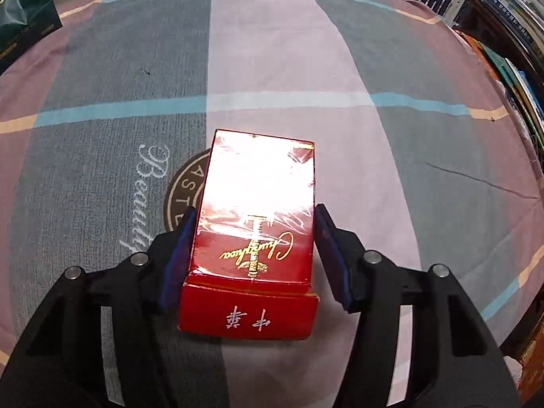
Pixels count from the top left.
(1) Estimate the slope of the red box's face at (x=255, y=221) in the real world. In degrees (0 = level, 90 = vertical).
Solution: 4 degrees
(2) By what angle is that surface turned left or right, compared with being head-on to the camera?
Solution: right by 6 degrees
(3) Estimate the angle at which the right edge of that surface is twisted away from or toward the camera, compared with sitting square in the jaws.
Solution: away by 6 degrees
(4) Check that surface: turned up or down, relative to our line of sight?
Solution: up
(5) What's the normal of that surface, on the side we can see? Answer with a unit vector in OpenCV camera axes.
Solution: [0.16, -0.34, -0.93]
